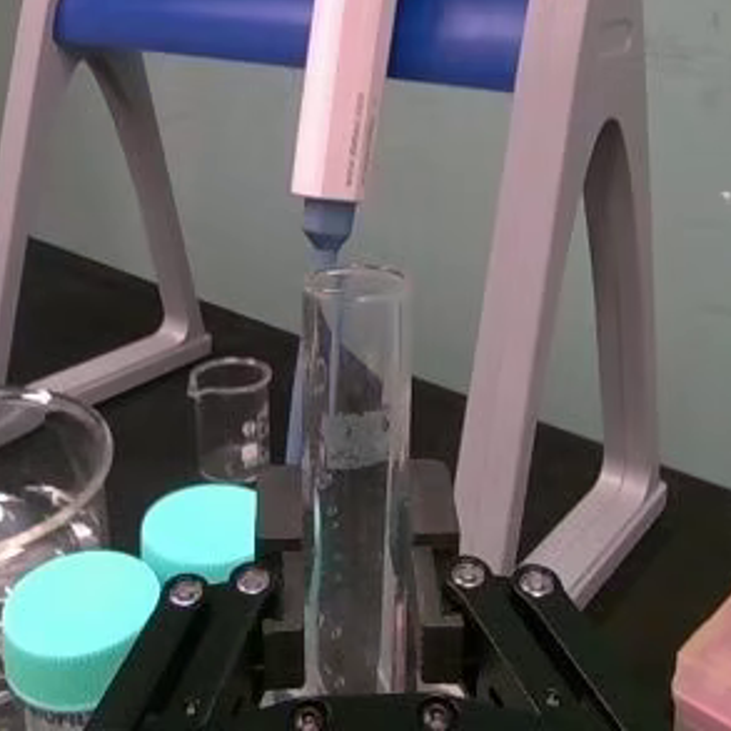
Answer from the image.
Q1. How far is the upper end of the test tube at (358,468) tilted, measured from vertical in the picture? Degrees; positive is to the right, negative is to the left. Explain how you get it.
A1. Ends: upper (360,265); lower (355,696)
Result: 1

